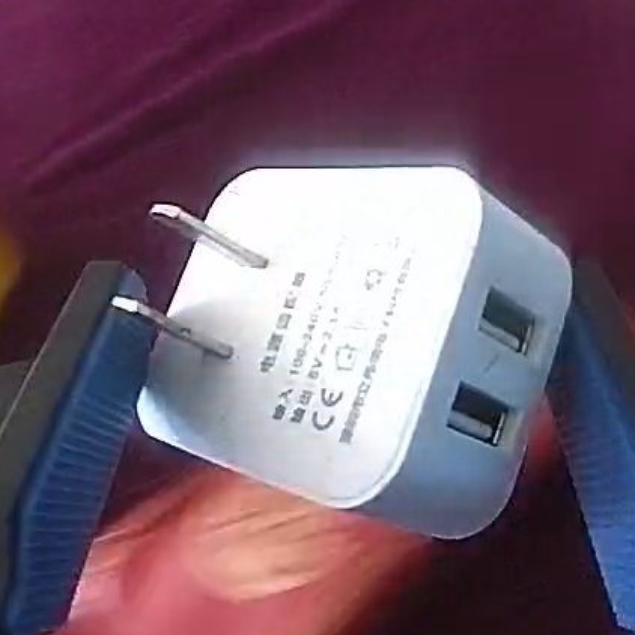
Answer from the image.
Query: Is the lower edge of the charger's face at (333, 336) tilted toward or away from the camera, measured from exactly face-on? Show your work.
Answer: Normal (right, down, forward): (-0.57, -0.26, -0.78)
Result: toward the camera
